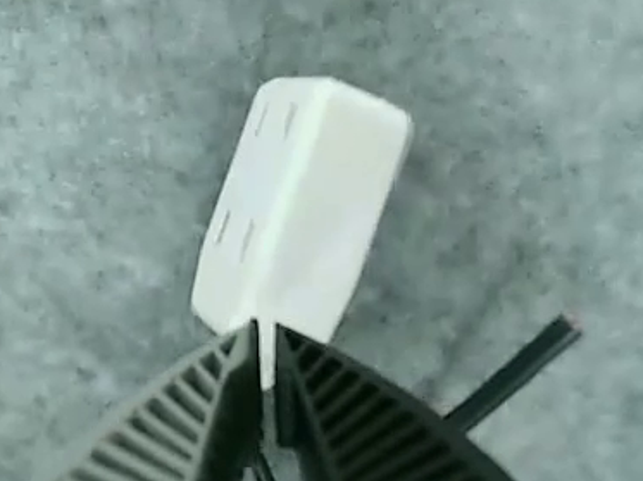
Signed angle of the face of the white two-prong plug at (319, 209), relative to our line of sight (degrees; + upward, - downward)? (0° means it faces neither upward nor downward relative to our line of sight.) -5
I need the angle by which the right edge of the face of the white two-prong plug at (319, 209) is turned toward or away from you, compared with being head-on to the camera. away by 20 degrees
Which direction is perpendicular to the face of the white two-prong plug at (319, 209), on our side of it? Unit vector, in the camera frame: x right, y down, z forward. (0.35, 0.12, -0.93)
